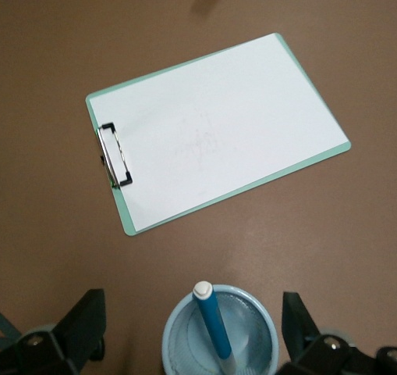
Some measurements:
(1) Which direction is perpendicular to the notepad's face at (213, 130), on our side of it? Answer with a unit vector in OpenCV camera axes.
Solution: (-0.07, -0.36, -0.93)
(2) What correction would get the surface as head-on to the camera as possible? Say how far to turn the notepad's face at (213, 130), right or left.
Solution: Turn it right by 1 deg.
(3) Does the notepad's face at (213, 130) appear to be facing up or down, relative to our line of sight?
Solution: Up.
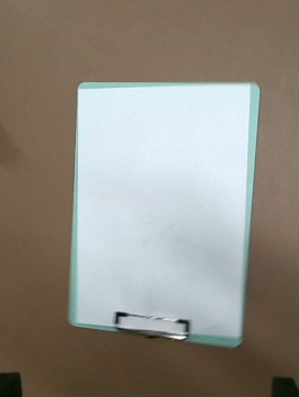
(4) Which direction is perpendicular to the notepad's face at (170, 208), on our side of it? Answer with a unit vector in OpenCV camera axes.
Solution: (-0.27, 0.00, -0.96)
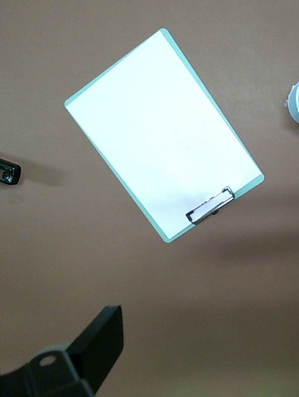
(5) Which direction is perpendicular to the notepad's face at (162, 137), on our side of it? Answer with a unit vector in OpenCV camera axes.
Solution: (-0.29, 0.17, -0.94)
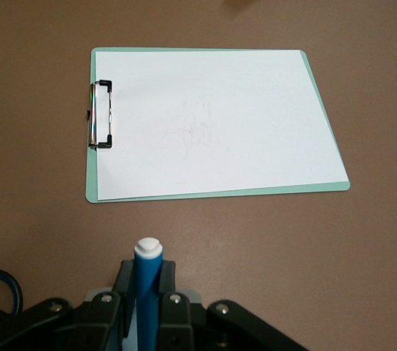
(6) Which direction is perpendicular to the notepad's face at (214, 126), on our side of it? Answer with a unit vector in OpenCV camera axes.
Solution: (0.19, -0.39, -0.90)
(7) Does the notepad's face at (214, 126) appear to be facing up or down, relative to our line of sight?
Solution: Up.
